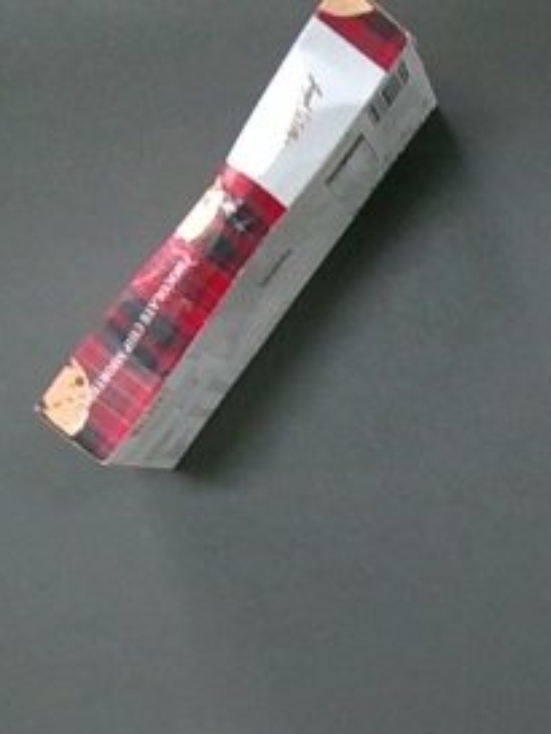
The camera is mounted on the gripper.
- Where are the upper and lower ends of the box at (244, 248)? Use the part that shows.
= (403, 29) and (92, 457)
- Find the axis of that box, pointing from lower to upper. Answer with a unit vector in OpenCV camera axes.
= x=0.60, y=-0.80, z=-0.08
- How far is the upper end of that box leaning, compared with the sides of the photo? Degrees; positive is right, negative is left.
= 36
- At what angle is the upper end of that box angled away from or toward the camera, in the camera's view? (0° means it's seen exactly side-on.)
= 1° toward
